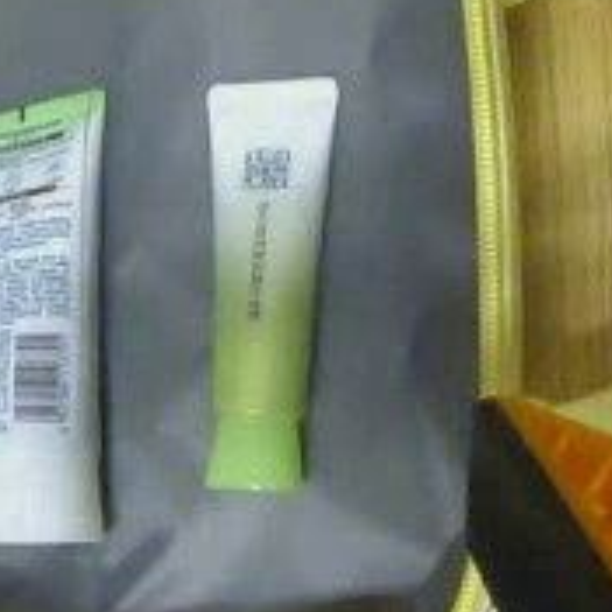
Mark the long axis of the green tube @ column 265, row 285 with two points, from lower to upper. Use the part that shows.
column 254, row 493 and column 273, row 77
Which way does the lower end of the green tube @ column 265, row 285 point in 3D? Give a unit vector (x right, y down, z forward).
(-0.02, 1.00, -0.10)
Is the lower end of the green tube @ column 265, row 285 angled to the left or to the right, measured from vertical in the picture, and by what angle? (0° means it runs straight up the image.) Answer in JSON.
{"direction": "left", "degrees": 3}
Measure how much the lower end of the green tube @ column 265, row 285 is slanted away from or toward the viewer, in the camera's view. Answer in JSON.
{"direction": "toward", "degrees": 7}
